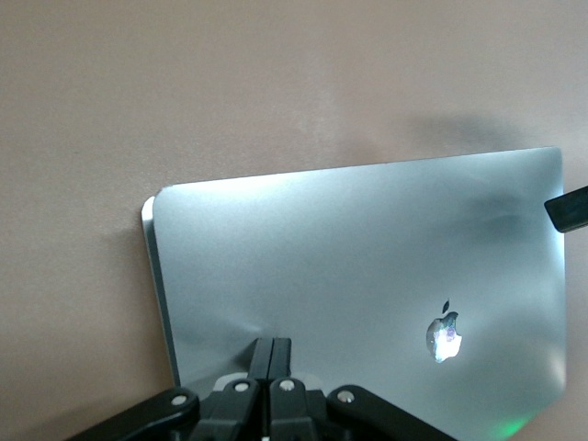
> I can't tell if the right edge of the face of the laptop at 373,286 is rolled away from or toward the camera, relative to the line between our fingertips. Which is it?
Away.
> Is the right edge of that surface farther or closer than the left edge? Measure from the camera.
Farther.
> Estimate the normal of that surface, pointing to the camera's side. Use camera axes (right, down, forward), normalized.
[0.44, 0.02, -0.90]
